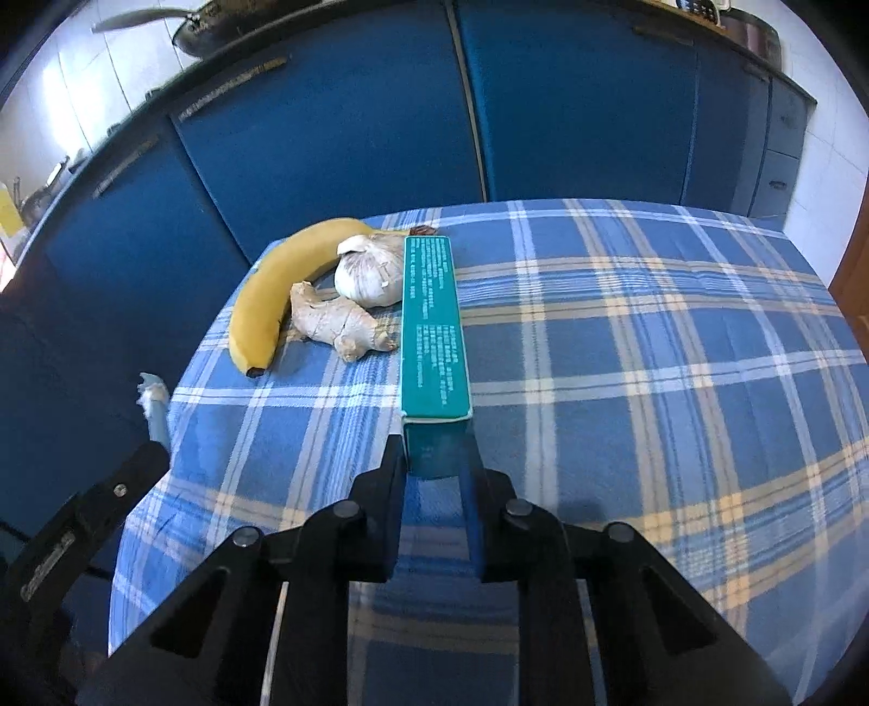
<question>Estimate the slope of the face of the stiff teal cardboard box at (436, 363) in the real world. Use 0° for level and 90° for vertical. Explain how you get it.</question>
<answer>Normal (right, down, forward): (0.03, -0.63, -0.77)
Up: (-0.20, -0.60, -0.77)
Result: 13 degrees.</answer>
